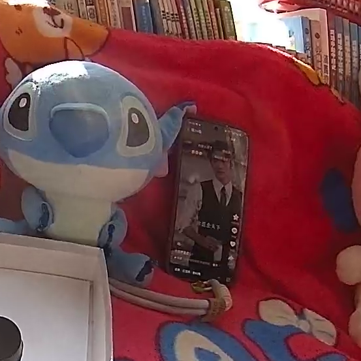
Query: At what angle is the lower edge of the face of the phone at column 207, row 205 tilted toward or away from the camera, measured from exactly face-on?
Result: 4 degrees toward
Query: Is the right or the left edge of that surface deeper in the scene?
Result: right
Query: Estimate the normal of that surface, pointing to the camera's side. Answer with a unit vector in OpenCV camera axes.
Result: (0.24, -0.12, -0.96)
